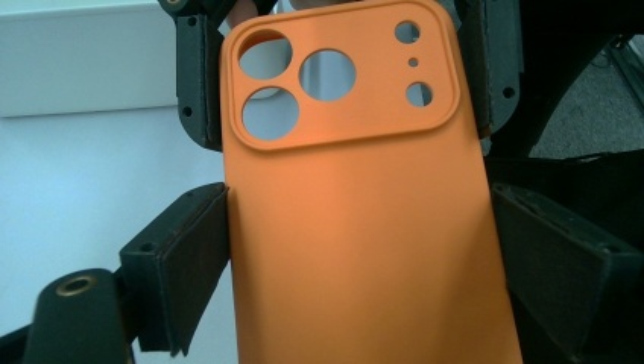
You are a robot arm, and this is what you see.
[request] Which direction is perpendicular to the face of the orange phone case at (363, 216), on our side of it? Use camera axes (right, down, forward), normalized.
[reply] (-0.06, -0.17, -0.98)
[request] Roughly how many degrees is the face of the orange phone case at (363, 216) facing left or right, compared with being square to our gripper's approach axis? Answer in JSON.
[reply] {"direction": "left", "degrees": 4}
